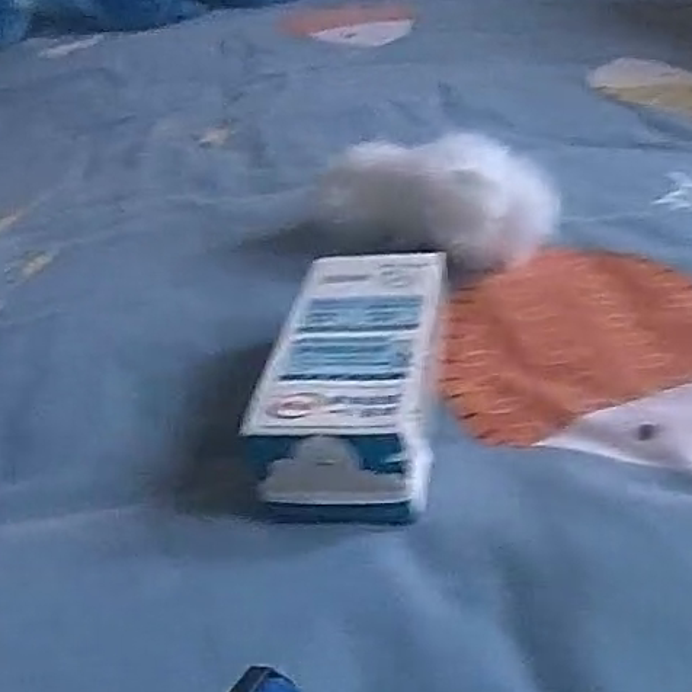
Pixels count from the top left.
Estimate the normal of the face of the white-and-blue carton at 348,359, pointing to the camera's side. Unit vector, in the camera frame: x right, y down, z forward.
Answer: x=-0.11, y=-0.84, z=-0.53
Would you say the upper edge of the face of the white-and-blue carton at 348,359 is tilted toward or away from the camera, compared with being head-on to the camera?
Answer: away
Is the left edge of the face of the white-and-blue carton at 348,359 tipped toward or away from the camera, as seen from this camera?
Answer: away
